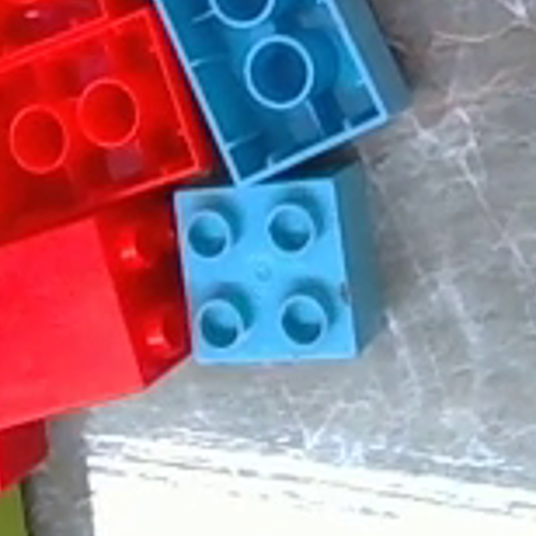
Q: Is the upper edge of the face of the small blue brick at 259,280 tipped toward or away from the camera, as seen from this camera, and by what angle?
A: Toward by 15 degrees
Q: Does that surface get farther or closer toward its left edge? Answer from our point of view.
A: Farther
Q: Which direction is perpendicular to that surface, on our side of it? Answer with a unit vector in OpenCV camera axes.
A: x=-0.31, y=0.24, z=-0.92
